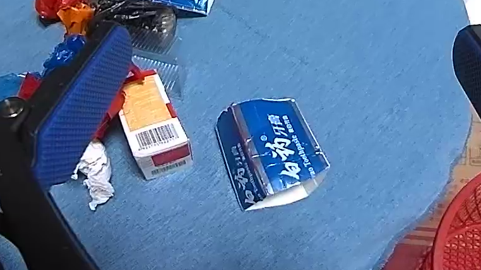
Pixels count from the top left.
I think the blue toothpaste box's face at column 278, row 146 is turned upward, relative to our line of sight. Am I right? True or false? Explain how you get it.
Normal (right, down, forward): x=0.07, y=-0.48, z=-0.88
Result: true
